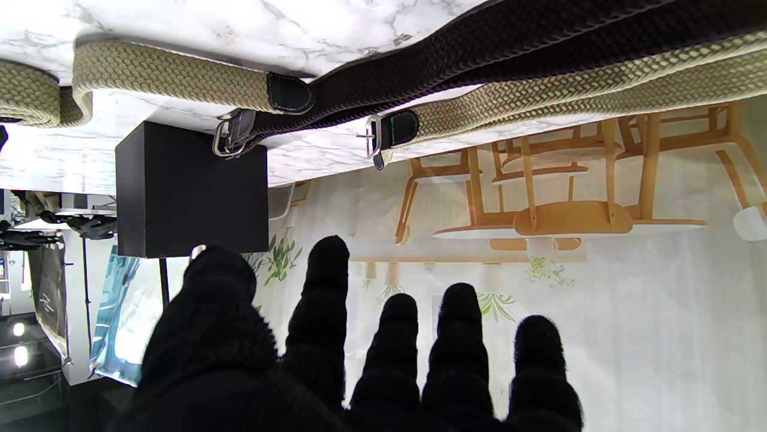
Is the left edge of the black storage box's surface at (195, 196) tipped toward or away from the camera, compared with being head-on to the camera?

toward

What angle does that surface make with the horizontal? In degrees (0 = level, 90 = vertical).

87°

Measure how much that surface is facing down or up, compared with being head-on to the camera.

up by 4°

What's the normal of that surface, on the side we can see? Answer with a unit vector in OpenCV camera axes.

[0.77, -0.01, -0.64]

